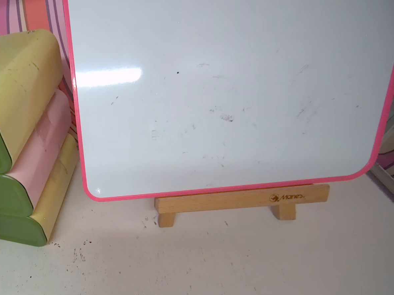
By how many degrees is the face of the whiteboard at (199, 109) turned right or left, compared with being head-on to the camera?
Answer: Right by 21°.
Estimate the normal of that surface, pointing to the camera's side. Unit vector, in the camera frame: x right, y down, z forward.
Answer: (0.36, 0.14, -0.92)
